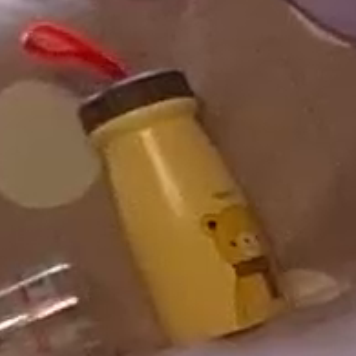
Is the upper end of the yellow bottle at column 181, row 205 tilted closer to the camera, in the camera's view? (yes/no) no
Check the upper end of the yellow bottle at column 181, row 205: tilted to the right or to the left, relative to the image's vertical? left
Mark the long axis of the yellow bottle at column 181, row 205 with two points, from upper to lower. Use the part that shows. column 127, row 77 and column 230, row 336
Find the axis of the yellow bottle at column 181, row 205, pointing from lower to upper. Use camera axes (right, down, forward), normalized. (-0.34, -0.91, 0.23)
